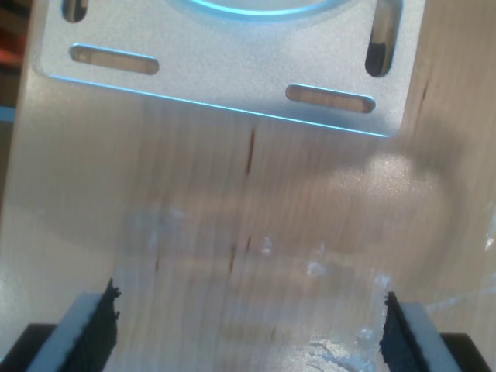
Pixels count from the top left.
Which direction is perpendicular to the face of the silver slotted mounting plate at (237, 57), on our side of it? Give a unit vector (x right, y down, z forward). (0.00, 0.11, -0.99)
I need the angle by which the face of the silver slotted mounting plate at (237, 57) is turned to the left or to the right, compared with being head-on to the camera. 1° left.
